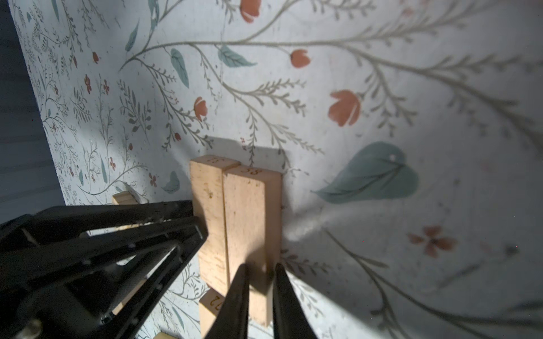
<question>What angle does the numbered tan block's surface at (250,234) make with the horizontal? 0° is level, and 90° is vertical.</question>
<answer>0°</answer>
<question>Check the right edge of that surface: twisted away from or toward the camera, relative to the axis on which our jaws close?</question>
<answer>Toward</answer>
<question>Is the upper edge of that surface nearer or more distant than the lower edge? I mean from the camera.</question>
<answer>Nearer</answer>
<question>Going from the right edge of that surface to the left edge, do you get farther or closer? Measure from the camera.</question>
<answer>Farther</answer>
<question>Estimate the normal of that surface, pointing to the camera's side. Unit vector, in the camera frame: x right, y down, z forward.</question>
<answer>x=-0.51, y=0.25, z=-0.82</answer>
